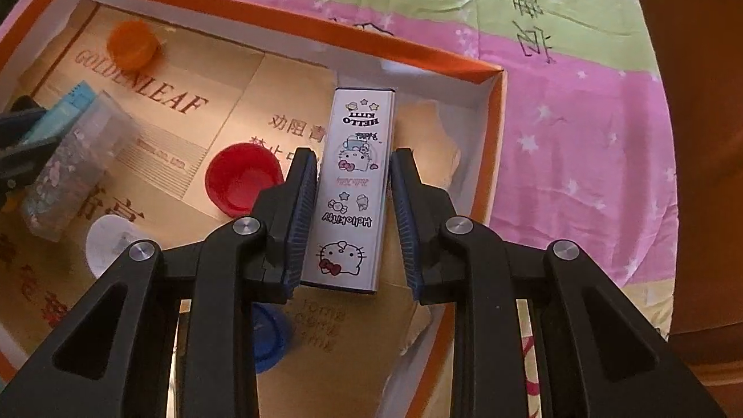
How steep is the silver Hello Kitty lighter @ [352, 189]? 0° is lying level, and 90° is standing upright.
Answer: 2 deg
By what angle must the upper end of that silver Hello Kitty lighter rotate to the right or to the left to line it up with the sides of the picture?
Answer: turn it 7 deg left
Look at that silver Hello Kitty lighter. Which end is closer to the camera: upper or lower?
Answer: lower
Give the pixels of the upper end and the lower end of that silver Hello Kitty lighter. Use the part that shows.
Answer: [364, 86] and [340, 290]
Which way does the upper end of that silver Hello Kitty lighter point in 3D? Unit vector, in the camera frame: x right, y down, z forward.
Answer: x=0.08, y=-0.96, z=0.26
